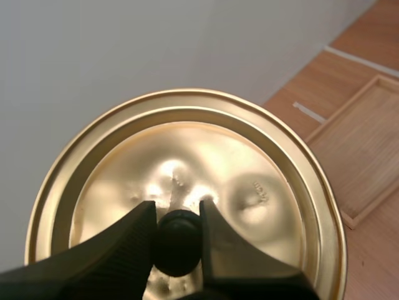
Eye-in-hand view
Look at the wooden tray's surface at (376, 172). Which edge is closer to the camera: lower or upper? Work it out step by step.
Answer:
Normal (right, down, forward): x=-0.49, y=-0.57, z=-0.66
Result: Lower.
